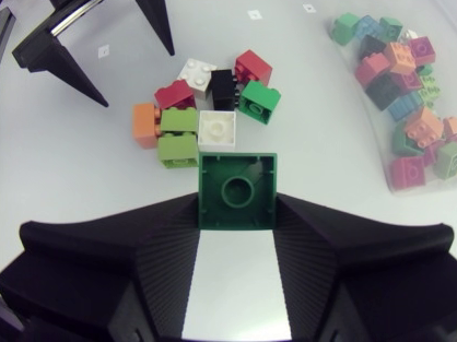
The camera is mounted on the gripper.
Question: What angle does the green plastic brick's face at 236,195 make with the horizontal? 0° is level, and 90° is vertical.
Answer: 8 degrees

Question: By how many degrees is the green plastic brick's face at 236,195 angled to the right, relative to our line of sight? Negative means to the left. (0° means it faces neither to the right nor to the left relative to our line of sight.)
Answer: 2

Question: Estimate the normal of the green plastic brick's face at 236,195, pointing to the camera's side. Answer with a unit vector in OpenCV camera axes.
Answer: (0.00, -0.10, -1.00)

